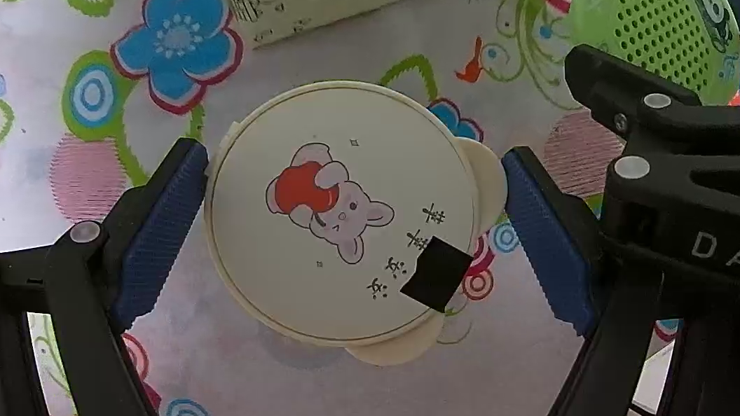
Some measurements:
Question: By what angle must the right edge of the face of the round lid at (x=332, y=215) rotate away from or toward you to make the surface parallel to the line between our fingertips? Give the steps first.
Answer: Normal (right, down, forward): (0.06, 0.00, -1.00)
Line between the fingertips: (1.00, -0.01, 0.06)
Result: 0°.

